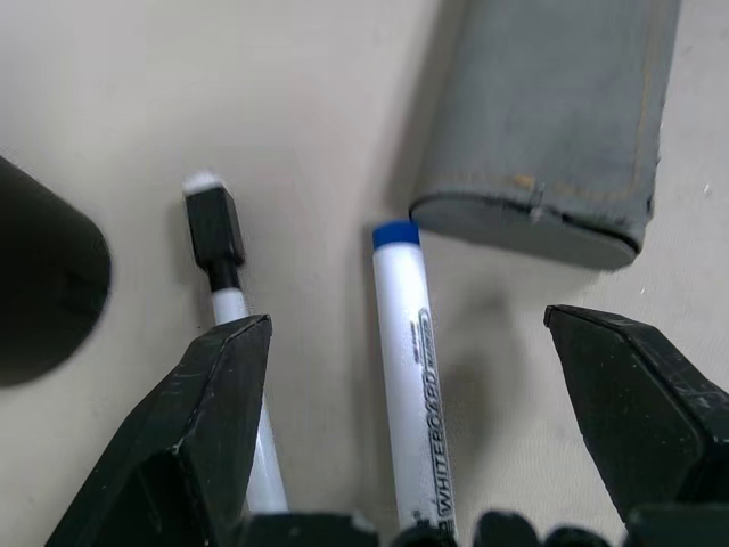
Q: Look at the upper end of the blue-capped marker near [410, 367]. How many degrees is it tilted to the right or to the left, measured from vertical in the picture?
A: 6° left
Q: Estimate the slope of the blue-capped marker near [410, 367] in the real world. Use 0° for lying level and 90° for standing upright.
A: 2°
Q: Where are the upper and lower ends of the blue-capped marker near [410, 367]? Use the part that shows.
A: [394, 223] and [428, 531]
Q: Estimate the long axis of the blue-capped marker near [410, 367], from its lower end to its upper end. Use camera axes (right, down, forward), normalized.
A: (-0.08, -0.95, 0.31)
